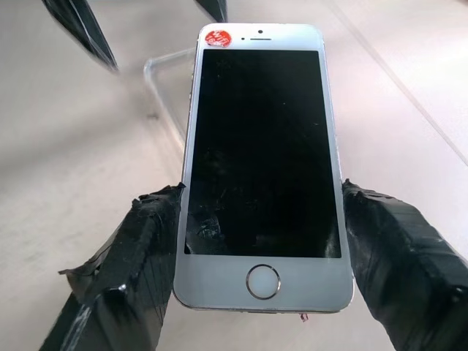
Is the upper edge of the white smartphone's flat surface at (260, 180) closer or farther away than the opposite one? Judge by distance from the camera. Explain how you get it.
Normal (right, down, forward): (-0.01, -0.41, -0.91)
Result: farther away
